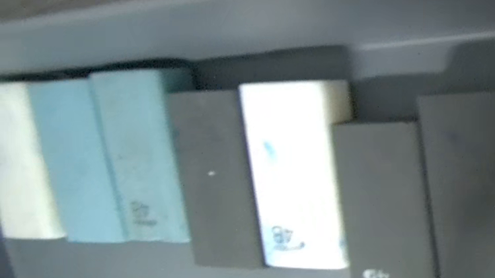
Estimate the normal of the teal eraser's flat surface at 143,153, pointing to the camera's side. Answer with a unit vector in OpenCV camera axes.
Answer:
(-0.75, 0.19, -0.64)
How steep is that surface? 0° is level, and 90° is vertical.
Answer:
3°
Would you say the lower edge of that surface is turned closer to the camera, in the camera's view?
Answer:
No
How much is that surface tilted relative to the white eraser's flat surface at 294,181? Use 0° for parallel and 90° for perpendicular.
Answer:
1°
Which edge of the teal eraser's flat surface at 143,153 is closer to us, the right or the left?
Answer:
Right
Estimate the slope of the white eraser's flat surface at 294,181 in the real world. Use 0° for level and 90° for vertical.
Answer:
3°
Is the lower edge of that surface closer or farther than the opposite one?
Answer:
Farther
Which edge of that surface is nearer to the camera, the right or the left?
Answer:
Right
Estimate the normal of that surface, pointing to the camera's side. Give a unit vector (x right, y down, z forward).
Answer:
(-0.75, 0.18, -0.64)
